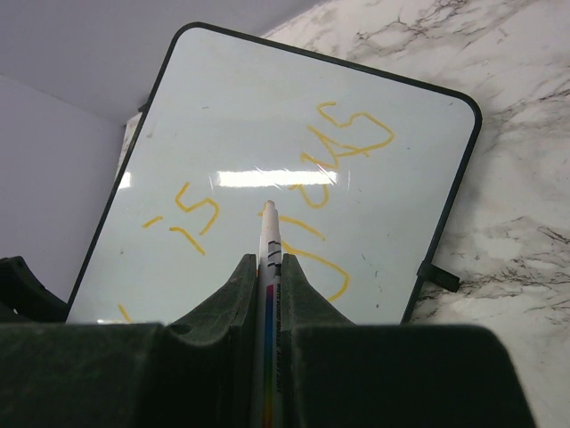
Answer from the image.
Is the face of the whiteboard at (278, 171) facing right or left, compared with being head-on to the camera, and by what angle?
left by 14°

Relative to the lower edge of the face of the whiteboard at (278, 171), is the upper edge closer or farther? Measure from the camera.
farther

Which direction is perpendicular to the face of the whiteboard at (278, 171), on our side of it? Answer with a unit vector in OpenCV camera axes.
(-0.22, -0.13, -0.97)

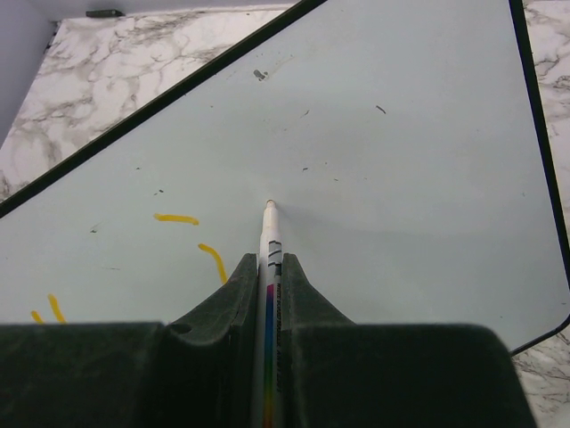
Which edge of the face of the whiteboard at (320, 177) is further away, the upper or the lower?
the lower edge

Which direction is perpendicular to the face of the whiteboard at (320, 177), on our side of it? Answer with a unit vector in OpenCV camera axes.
(0.12, 0.44, -0.89)

